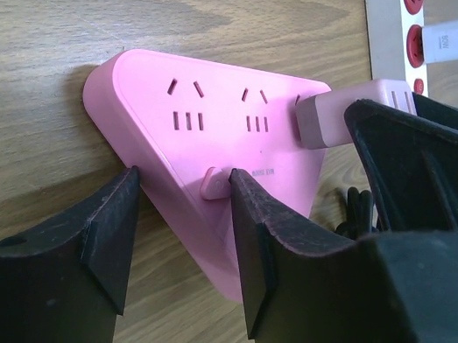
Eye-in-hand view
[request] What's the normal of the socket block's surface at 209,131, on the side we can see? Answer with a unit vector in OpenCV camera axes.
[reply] [0.67, -0.04, -0.74]
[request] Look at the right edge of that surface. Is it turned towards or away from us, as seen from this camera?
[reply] away
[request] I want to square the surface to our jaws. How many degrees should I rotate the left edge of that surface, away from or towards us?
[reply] turn it 38 degrees away from us
